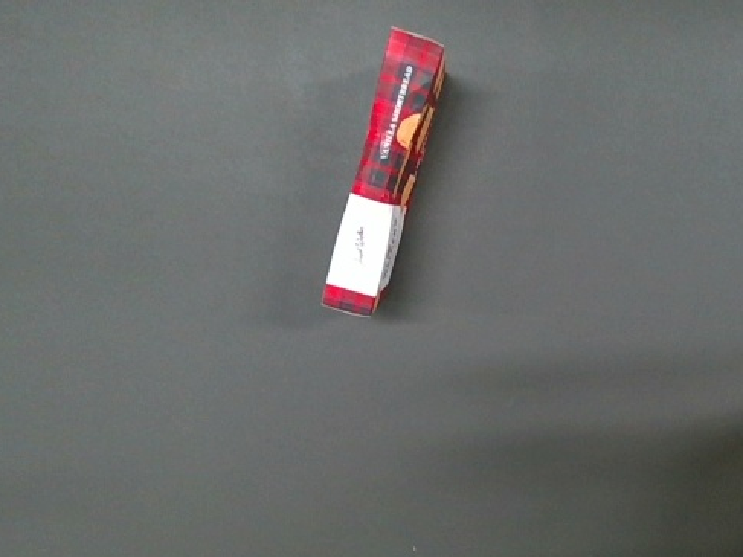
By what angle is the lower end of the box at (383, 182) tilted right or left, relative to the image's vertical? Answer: 15 deg left.
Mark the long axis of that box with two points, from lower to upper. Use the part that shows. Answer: (348, 313) and (422, 36)
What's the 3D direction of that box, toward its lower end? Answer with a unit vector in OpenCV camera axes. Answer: x=-0.27, y=0.95, z=0.15
